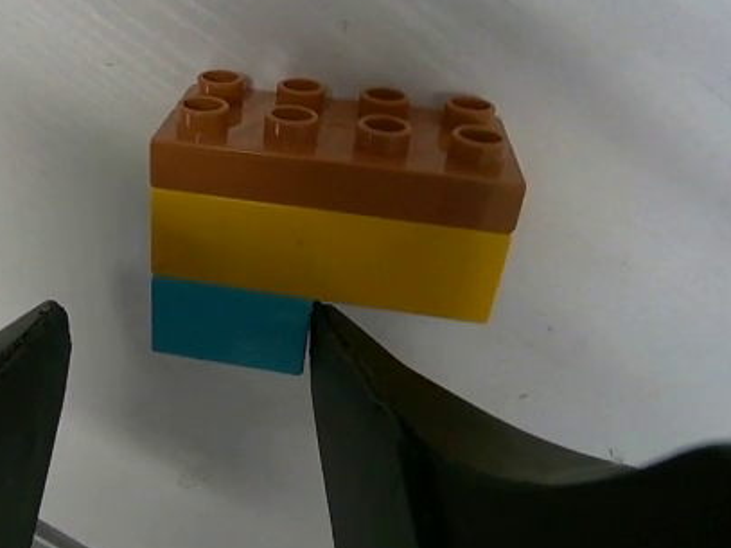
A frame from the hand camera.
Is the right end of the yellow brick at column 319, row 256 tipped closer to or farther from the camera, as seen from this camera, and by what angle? 0°
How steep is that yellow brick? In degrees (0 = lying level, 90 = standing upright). 0°
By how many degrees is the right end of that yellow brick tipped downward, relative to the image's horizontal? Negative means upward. 8
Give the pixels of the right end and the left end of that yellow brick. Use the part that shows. column 503, row 283 and column 146, row 231
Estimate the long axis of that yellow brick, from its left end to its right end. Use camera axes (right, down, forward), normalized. (0.99, 0.14, 0.06)
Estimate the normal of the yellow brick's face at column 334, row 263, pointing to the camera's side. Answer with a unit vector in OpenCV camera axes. (-0.03, 0.53, -0.85)
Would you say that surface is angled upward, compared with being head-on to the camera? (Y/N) N
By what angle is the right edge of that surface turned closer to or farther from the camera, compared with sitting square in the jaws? Closer by 11°
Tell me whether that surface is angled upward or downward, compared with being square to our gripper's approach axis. Up
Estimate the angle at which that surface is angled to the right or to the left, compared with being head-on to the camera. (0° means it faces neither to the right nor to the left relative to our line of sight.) Left by 4°
